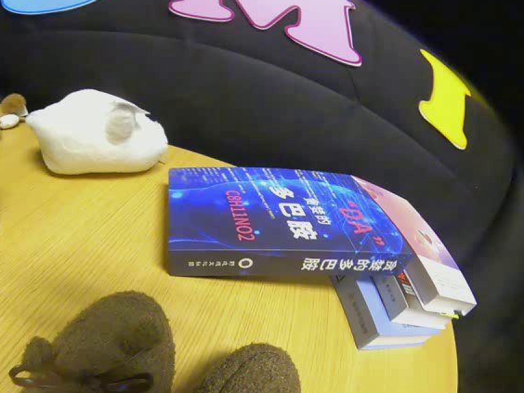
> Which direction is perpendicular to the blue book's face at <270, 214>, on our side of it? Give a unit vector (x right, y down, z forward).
(0.13, -0.82, -0.55)
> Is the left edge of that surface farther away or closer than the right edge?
Closer
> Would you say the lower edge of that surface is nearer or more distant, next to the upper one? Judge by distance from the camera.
Nearer
